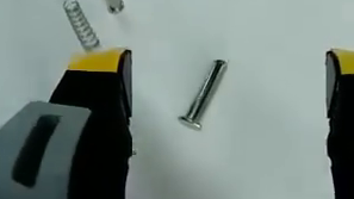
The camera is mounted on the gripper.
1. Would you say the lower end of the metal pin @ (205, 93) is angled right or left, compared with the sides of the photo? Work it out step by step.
Ends: lower (188, 126); upper (222, 60)
Result: Left
